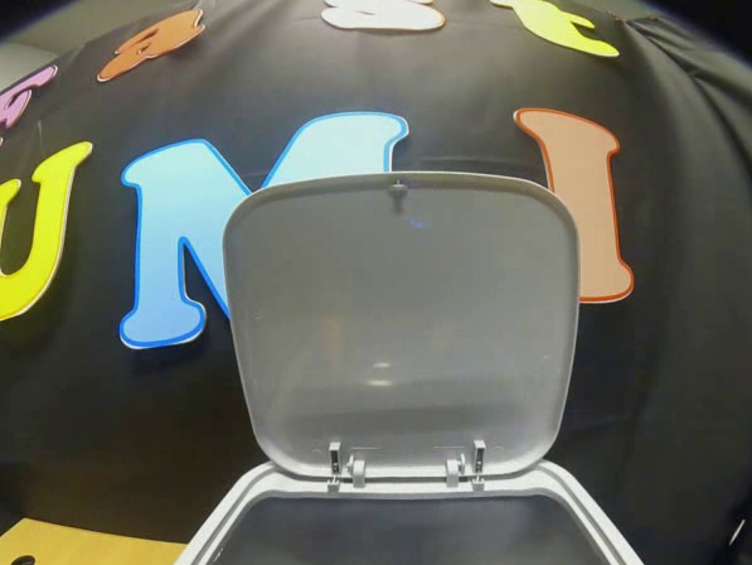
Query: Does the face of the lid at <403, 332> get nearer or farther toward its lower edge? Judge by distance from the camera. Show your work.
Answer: Normal (right, down, forward): (-0.02, 0.09, -1.00)
Result: farther
